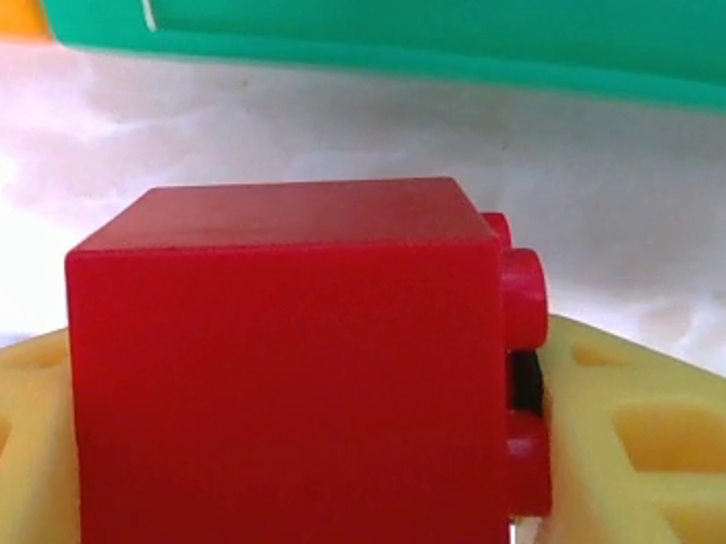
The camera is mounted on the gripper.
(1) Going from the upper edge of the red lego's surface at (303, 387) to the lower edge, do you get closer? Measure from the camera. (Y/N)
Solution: N
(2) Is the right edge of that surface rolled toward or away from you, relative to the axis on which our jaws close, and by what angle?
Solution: Toward by 1°
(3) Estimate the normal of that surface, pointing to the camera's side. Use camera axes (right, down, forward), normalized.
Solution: x=0.05, y=0.30, z=-0.95
